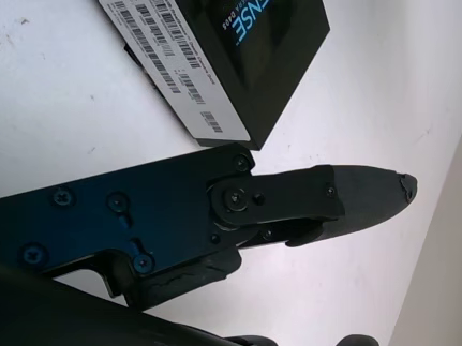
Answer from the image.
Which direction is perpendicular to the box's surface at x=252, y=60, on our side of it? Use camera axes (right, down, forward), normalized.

(0.78, 0.09, -0.61)

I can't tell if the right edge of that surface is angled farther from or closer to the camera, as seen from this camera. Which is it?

Farther.

